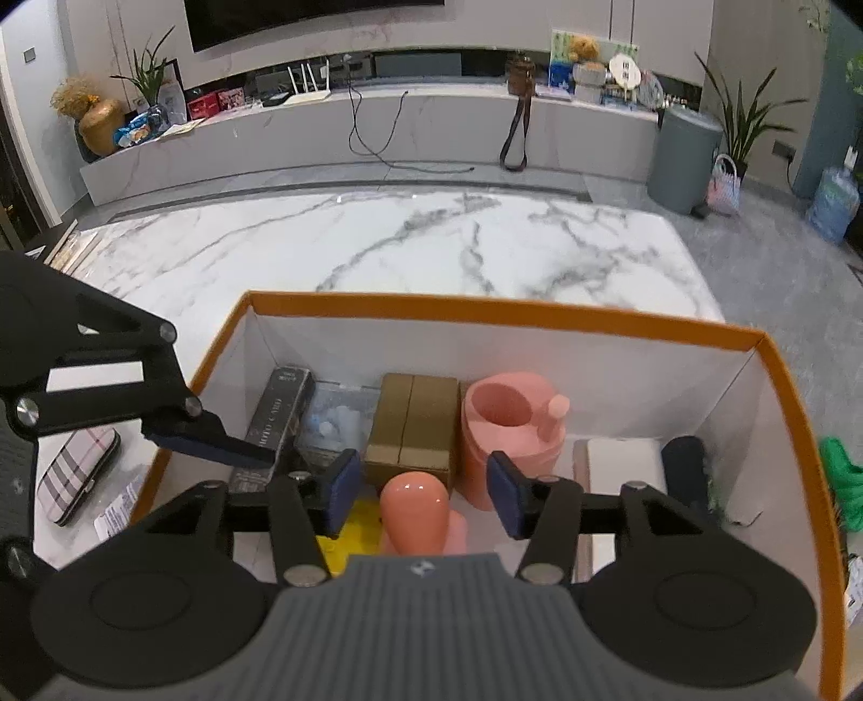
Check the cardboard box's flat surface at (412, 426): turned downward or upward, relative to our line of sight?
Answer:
up
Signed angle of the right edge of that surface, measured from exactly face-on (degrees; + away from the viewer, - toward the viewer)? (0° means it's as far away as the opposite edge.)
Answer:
-4
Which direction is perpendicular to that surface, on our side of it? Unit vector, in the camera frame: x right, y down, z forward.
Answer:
[-0.03, -0.65, -0.76]
